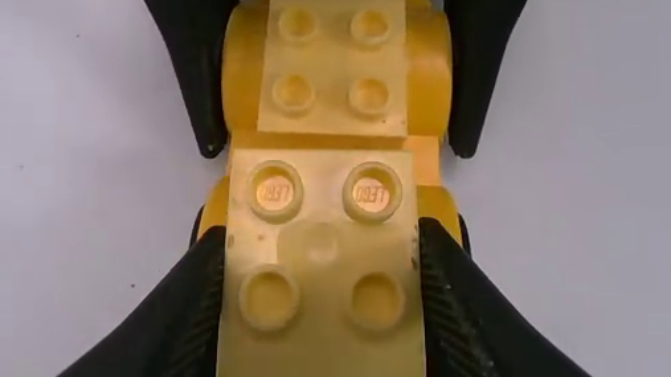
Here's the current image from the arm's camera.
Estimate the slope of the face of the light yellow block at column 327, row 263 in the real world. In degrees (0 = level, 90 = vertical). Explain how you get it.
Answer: Normal (right, down, forward): x=-0.02, y=-0.14, z=-0.99
Up: x=0.01, y=-0.17, z=-0.99
Result: 3 deg
